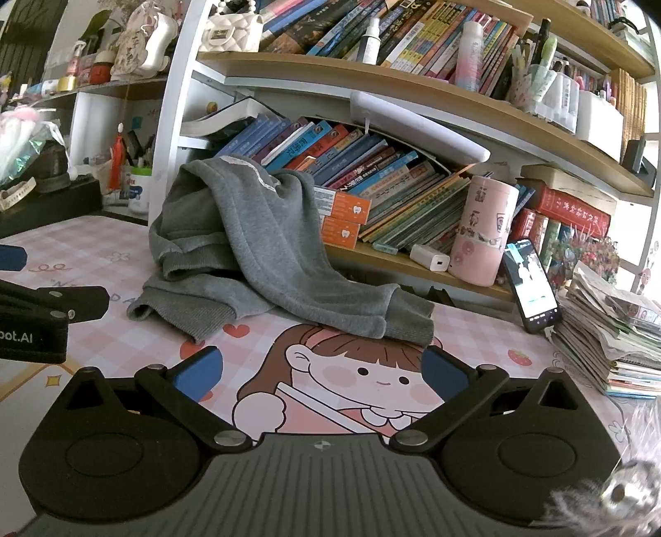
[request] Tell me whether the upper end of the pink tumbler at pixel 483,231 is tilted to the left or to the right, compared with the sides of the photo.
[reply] To the right.
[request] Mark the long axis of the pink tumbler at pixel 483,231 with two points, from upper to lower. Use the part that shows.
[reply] 495,179 and 469,282
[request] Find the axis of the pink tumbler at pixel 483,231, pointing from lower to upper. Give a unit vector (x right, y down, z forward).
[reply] [0.19, -0.94, -0.27]
